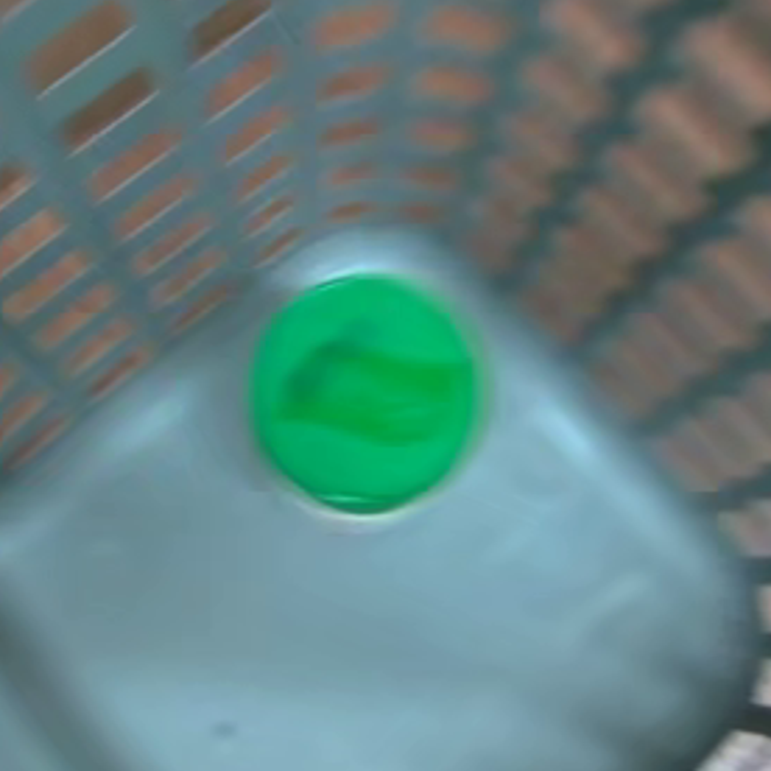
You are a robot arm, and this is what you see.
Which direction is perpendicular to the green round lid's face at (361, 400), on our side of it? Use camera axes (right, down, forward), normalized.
[-0.04, 0.06, -1.00]
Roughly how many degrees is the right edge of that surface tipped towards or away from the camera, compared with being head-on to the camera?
4° towards the camera
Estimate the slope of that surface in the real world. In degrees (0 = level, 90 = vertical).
19°
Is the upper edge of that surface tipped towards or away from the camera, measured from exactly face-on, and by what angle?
5° towards the camera
